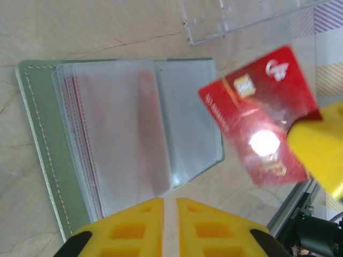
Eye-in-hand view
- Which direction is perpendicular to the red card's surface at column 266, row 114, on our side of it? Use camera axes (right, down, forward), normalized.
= x=-0.34, y=0.49, z=-0.80
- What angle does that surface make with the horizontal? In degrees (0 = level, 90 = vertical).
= 71 degrees
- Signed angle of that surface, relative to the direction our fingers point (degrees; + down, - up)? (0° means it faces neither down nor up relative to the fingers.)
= 6
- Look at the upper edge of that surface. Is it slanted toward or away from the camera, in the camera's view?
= Toward
